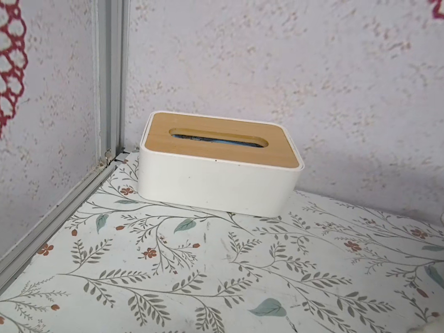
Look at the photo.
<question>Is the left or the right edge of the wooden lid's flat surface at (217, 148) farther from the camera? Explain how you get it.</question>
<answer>Normal (right, down, forward): [0.21, -0.86, -0.46]
Result: the right edge</answer>
